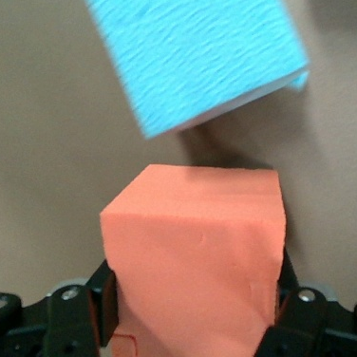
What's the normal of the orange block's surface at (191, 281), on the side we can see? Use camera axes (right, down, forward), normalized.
x=-0.21, y=0.34, z=-0.92
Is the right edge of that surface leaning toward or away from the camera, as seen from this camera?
toward the camera
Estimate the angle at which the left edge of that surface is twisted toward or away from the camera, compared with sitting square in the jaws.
away from the camera by 5°
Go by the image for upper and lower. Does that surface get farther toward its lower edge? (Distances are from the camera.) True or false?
true
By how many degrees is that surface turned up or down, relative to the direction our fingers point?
down by 8°
